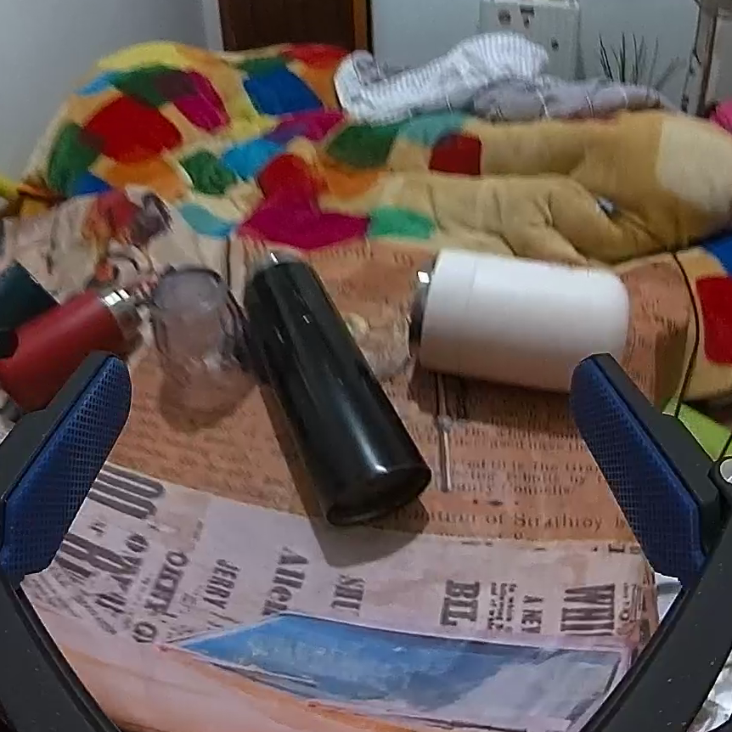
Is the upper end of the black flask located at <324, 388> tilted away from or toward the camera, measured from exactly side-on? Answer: away from the camera
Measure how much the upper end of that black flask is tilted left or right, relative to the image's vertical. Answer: 27 deg left
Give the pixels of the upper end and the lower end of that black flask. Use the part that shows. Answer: <263, 261> and <389, 512>
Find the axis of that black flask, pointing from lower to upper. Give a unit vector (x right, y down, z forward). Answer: (-0.40, -0.68, 0.61)
